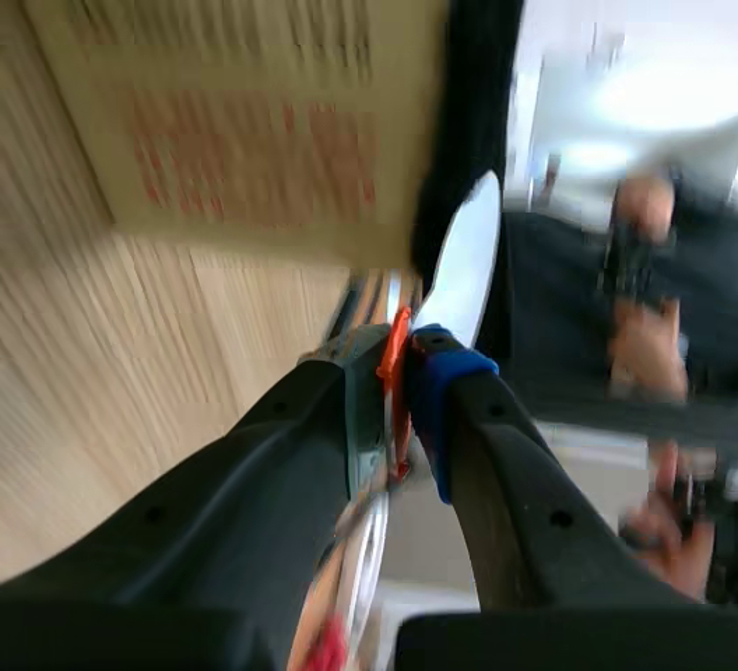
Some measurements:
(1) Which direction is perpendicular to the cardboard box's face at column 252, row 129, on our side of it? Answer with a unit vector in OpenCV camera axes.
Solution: [-0.32, 0.66, -0.68]
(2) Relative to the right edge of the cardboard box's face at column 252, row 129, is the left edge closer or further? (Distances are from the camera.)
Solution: further
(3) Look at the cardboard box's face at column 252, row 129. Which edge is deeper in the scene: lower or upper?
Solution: lower
